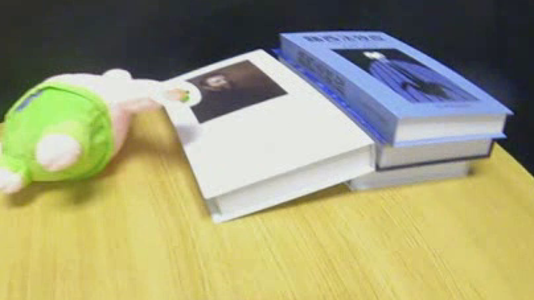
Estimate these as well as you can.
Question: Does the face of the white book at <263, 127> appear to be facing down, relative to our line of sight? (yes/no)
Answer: No

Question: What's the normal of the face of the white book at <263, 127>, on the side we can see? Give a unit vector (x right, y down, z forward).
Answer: (-0.21, -0.78, -0.59)

